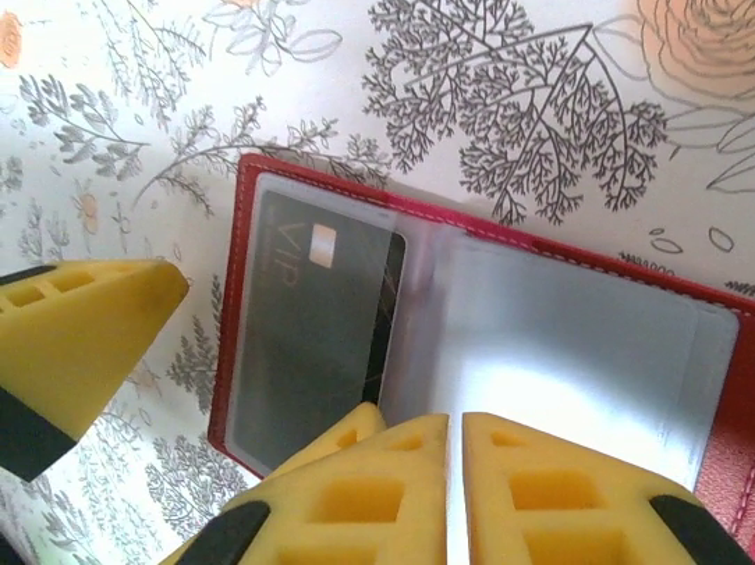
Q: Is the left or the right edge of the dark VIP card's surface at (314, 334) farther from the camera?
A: left
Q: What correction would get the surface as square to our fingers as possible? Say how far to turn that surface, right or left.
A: turn it right by 33°
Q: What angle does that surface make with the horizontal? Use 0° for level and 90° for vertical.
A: 1°
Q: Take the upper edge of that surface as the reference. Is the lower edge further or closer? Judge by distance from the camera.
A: further
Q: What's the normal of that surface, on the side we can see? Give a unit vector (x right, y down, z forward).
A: (-0.62, 0.16, -0.77)
